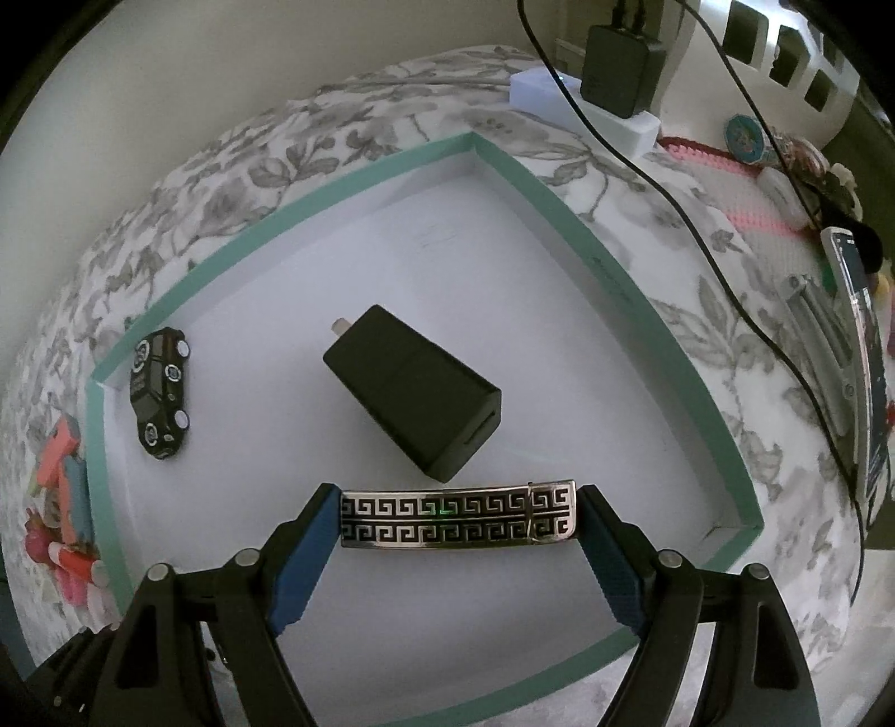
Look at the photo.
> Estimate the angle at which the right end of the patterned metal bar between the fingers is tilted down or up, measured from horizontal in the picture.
2 degrees up
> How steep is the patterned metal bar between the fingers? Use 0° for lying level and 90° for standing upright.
1 degree
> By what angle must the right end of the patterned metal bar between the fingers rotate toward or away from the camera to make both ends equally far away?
turn it 3 degrees away from the camera
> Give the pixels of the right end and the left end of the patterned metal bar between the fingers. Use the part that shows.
column 577, row 512 and column 340, row 518
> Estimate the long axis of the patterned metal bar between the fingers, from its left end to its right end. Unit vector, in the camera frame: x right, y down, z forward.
[1.00, -0.05, -0.06]
